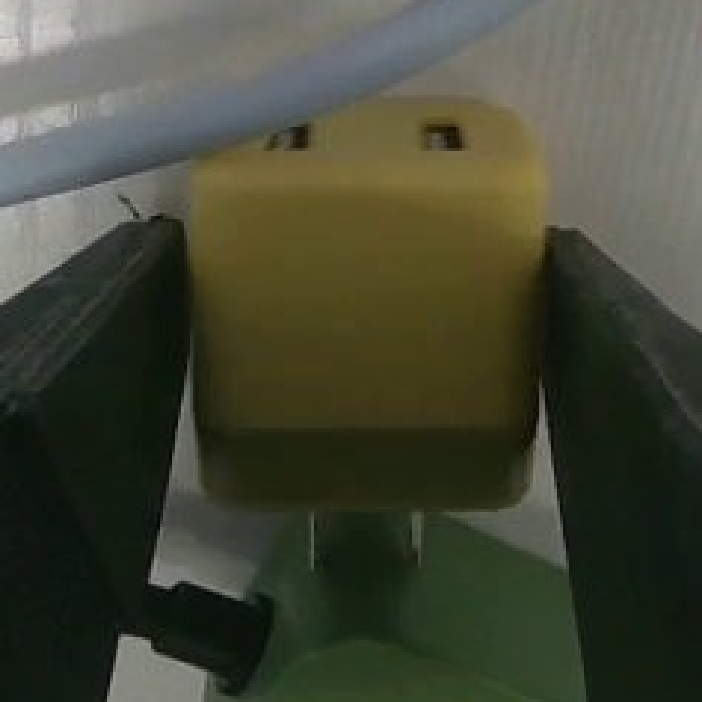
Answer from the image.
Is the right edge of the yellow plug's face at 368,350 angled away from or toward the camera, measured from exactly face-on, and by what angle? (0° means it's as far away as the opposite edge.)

0 degrees

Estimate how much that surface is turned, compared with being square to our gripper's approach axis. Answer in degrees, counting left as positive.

-2

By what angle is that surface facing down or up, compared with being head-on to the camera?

Down by 28 degrees

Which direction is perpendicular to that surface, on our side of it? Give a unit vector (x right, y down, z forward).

x=-0.02, y=0.47, z=-0.88

